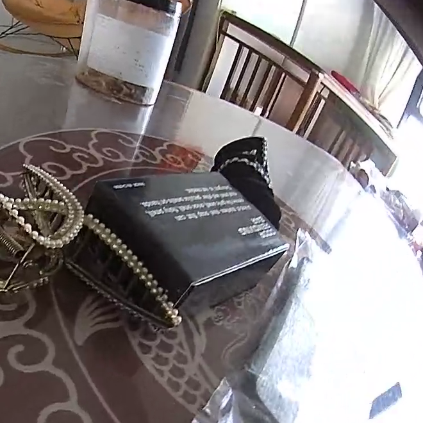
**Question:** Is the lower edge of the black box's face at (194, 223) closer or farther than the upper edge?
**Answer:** closer

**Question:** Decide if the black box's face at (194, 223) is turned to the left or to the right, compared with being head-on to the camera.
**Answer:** right

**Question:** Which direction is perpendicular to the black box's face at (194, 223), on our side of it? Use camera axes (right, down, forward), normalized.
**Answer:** [0.52, -0.74, -0.43]

